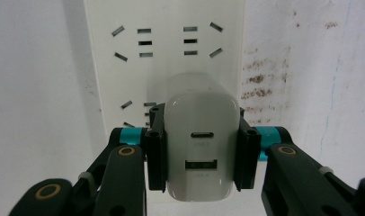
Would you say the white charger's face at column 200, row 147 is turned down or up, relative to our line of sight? down
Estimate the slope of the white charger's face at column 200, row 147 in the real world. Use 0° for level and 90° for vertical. 3°
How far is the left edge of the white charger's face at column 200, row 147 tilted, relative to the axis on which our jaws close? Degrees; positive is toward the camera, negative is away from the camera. 0
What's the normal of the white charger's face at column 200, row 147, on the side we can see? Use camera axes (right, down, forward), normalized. x=0.04, y=0.25, z=-0.97
